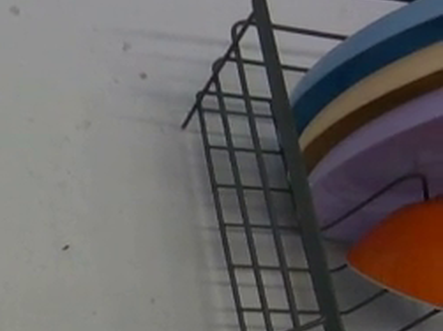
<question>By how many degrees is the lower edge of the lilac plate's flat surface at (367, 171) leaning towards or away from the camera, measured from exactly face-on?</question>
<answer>54 degrees away.</answer>
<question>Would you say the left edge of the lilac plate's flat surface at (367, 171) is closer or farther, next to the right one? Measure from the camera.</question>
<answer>Closer.</answer>
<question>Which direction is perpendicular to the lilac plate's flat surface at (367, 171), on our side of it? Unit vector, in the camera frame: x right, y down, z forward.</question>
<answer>x=0.10, y=0.79, z=-0.61</answer>
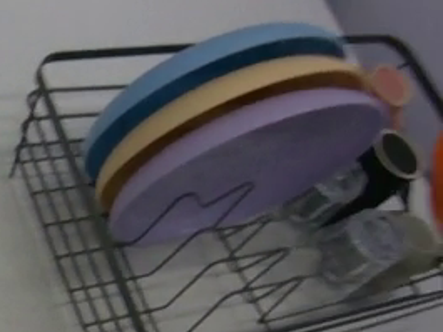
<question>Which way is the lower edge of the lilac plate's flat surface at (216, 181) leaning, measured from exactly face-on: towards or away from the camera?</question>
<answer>Away.</answer>
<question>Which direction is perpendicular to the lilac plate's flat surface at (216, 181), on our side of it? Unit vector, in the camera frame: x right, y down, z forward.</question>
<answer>x=0.46, y=0.80, z=-0.37</answer>
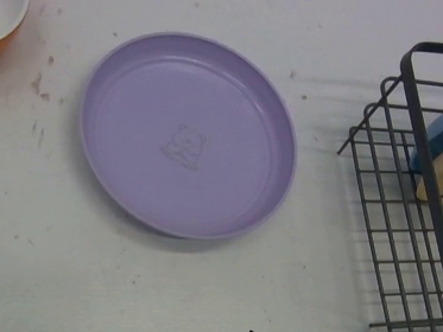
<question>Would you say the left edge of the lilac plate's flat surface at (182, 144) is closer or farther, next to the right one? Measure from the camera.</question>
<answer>Closer.</answer>
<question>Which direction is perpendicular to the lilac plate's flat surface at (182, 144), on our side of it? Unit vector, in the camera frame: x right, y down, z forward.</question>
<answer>x=0.36, y=-0.44, z=-0.82</answer>
